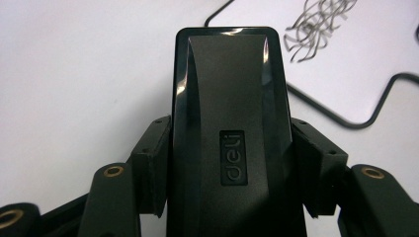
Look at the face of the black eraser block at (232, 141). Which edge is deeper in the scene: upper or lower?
upper
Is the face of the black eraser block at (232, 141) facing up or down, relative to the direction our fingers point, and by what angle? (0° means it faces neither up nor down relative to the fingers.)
up by 35 deg
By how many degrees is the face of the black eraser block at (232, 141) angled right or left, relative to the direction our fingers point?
left by 1 deg
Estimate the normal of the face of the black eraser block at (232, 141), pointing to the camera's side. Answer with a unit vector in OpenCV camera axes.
(-0.02, -0.30, -0.95)
